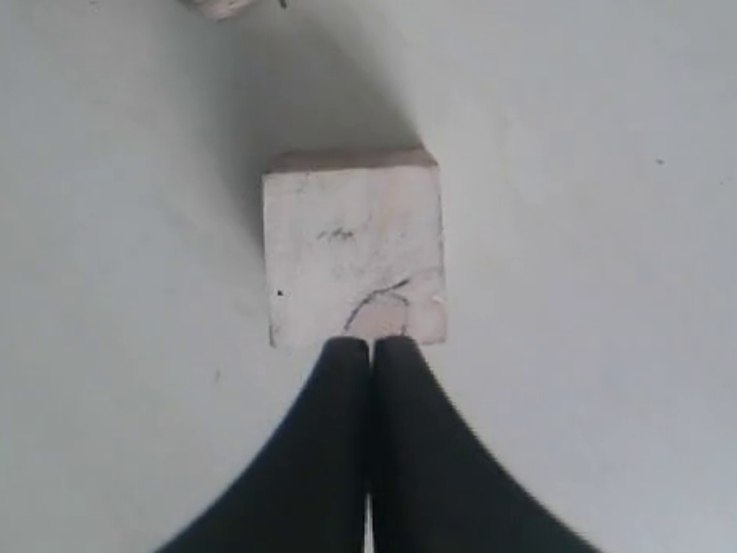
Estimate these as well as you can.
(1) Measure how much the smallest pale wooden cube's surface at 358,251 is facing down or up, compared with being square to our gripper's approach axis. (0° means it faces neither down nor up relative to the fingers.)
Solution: 12° up.
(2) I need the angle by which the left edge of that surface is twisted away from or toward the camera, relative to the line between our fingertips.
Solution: 2° away.
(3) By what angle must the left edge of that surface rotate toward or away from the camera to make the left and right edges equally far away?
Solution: Turn it 1° toward the camera.
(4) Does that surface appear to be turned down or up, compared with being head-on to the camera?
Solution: Down.
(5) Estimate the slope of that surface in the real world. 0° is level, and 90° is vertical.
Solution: 1°.
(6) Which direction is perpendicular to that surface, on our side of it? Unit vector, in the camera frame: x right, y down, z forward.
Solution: [-0.01, 0.26, -0.96]
